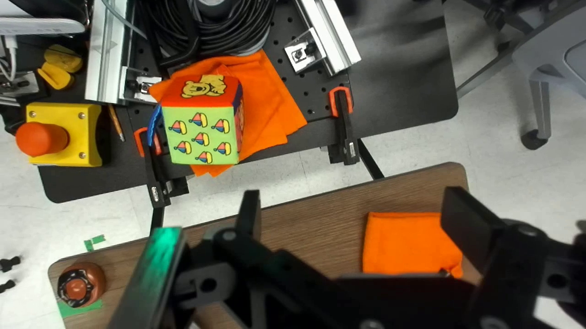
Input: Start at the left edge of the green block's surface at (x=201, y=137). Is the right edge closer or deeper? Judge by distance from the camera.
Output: closer
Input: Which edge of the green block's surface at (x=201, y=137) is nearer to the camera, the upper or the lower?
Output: upper
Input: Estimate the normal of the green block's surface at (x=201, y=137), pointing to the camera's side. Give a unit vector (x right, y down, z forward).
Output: x=-0.15, y=0.41, z=-0.90
